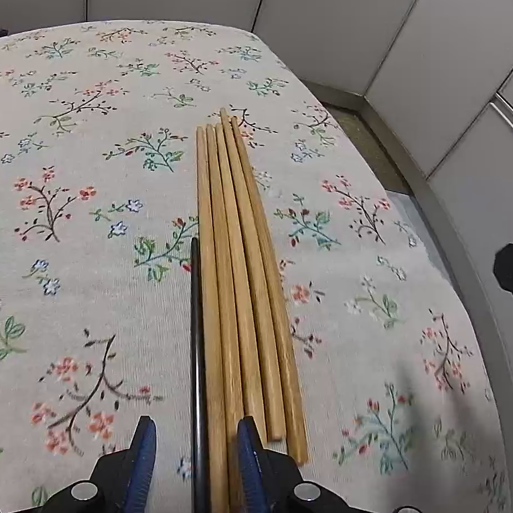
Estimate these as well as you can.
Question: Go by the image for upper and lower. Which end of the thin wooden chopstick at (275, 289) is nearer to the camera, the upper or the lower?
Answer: lower

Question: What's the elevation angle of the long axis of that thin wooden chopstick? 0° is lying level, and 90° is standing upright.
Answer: 2°

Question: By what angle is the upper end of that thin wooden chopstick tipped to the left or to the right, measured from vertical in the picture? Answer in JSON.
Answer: {"direction": "left", "degrees": 11}

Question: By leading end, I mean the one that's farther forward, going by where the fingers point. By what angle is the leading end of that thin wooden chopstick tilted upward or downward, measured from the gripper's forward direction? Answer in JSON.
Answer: {"direction": "up", "degrees": 53}

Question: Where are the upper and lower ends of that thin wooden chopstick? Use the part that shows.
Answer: (234, 117) and (300, 465)

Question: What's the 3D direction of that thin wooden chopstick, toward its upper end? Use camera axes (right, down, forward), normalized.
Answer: [-0.14, -0.80, 0.58]

